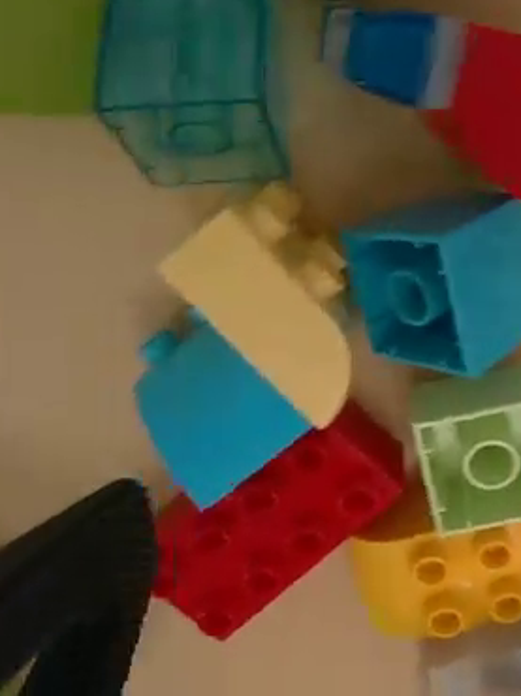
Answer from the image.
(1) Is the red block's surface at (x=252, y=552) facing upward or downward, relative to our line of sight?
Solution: Down
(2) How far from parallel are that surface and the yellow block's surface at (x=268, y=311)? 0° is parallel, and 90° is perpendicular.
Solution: 5°
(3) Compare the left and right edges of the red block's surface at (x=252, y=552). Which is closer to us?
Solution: Right
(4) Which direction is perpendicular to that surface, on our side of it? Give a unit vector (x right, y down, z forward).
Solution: x=-0.22, y=0.42, z=-0.88
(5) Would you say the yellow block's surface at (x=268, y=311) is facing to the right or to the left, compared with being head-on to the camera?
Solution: Left
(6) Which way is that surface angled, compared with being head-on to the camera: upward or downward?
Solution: Down
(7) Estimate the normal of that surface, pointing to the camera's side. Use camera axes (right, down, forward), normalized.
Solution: x=-0.20, y=0.35, z=-0.92
